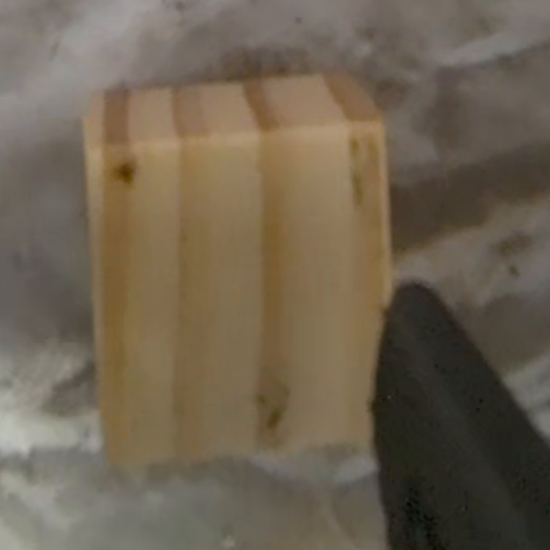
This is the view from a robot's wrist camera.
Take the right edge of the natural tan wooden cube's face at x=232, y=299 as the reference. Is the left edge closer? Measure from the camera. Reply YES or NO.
YES

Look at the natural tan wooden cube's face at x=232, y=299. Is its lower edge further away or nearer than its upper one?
further away

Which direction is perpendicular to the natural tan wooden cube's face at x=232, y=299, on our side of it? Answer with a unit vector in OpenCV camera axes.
(0.16, 0.45, -0.88)

